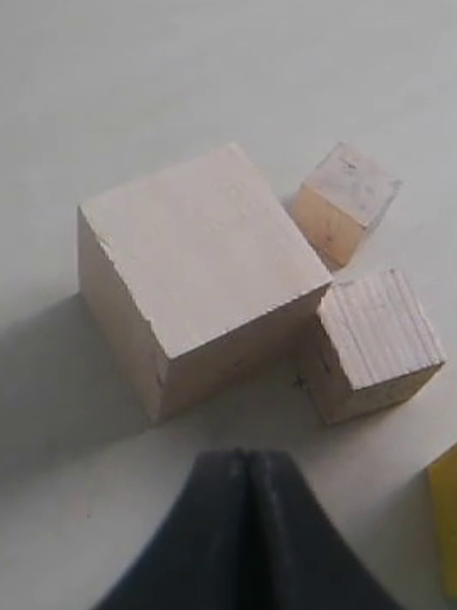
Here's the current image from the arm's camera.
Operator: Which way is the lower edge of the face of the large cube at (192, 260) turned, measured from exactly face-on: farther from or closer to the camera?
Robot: closer to the camera
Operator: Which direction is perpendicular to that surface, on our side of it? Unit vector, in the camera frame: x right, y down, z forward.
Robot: [0.15, -0.46, -0.88]
